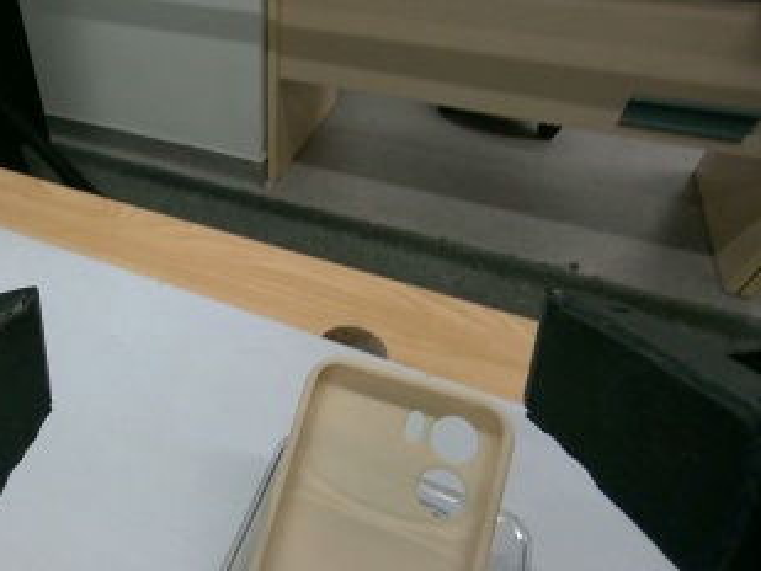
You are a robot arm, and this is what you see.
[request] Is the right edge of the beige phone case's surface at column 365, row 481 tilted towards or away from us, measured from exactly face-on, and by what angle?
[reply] away from us by 3°
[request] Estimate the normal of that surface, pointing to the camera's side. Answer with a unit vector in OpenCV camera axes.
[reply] (0.08, -0.28, -0.96)
